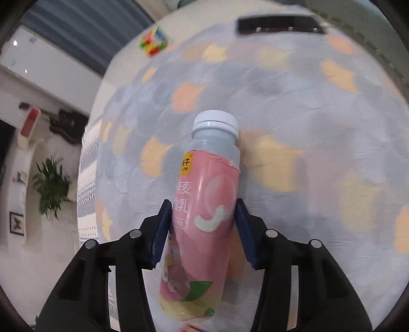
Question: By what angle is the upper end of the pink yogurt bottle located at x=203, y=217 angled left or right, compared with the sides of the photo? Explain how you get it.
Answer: Ends: upper x=219, y=110; lower x=186, y=321
Result: Right by 9°

